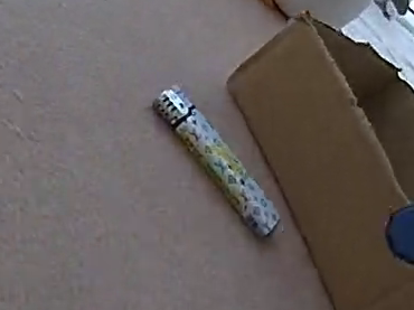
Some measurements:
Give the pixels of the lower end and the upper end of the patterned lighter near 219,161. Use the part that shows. 273,232 and 162,92
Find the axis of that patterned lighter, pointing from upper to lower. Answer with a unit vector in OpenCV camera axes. [0.63, 0.78, 0.00]
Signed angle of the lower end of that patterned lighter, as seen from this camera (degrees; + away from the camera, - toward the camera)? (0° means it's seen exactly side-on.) 1
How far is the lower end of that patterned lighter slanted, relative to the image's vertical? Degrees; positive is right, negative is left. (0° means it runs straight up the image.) 38
